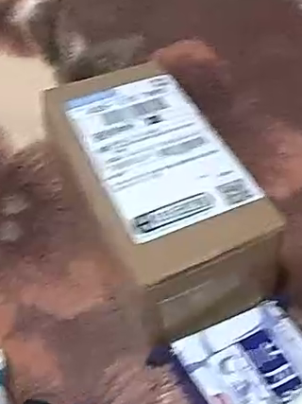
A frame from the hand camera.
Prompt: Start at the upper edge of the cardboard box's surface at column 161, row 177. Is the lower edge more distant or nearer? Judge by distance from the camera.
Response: nearer

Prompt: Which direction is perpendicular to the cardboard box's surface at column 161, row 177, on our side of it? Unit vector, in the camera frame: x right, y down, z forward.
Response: (-0.04, -0.67, -0.74)

